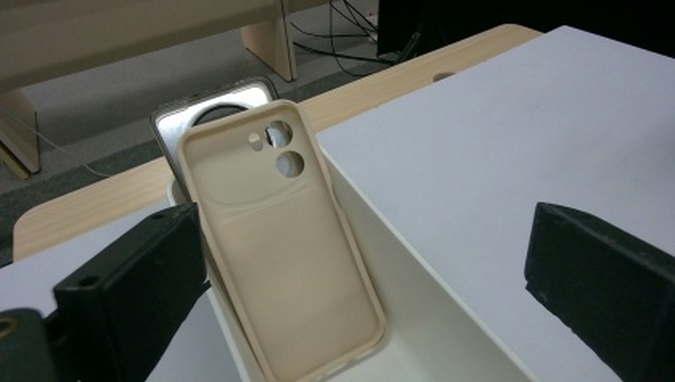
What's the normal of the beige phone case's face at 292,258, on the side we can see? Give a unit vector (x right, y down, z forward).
x=0.20, y=-0.10, z=-0.97
